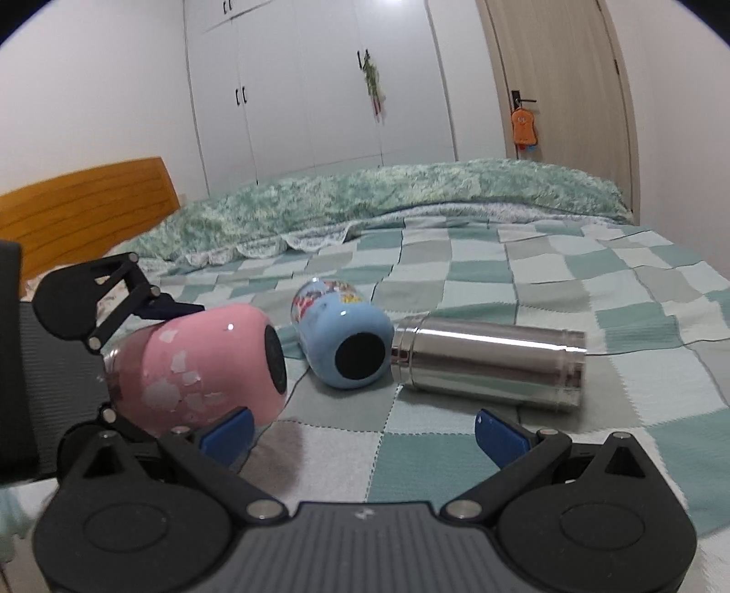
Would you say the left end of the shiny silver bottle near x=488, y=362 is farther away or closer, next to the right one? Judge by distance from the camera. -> Farther away.
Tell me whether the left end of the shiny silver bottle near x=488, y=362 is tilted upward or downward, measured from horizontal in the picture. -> Up.
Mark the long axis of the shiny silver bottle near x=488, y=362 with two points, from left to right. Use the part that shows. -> x=392, y=344 and x=584, y=379
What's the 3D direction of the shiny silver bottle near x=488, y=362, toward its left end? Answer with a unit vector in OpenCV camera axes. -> [-0.84, -0.10, 0.54]
